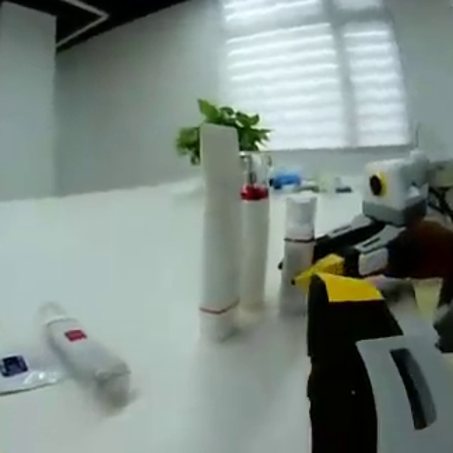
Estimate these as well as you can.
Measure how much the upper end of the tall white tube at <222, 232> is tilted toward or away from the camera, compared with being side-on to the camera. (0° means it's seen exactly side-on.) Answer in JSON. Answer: {"direction": "toward", "degrees": 16}
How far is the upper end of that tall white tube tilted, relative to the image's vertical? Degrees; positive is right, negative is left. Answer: 2
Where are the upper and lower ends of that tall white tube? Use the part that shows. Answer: <221, 124> and <214, 340>
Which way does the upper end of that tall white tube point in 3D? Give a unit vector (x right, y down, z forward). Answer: x=0.01, y=-0.97, z=-0.22
